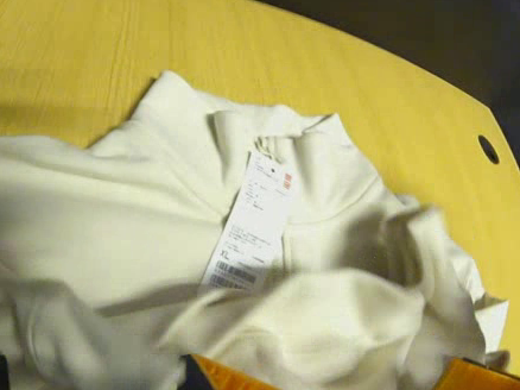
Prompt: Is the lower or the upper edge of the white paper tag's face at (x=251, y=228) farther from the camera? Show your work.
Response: Normal (right, down, forward): [0.51, -0.35, -0.78]
Result: upper

